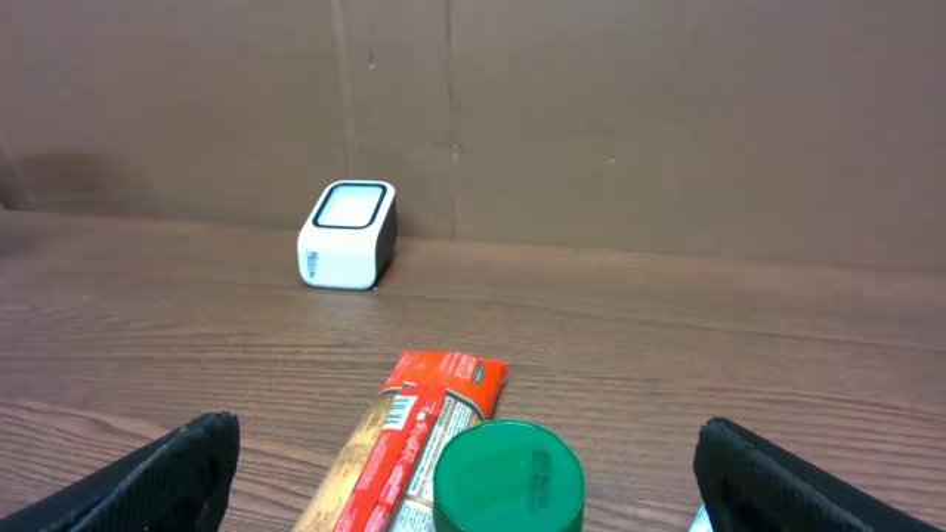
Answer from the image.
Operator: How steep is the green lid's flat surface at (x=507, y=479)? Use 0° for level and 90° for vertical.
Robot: 2°
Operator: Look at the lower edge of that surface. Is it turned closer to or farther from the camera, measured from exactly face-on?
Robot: closer
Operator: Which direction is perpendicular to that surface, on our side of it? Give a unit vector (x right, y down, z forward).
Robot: [-0.02, -0.91, -0.41]
